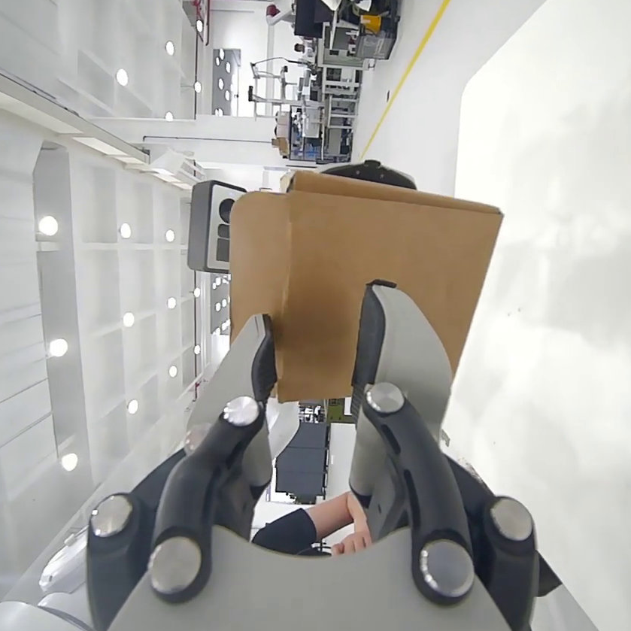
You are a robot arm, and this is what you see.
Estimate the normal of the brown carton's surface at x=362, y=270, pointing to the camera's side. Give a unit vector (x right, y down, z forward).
[0.22, 0.29, -0.93]
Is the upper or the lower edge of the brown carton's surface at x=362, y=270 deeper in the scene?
lower
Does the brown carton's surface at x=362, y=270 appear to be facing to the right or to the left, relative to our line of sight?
right
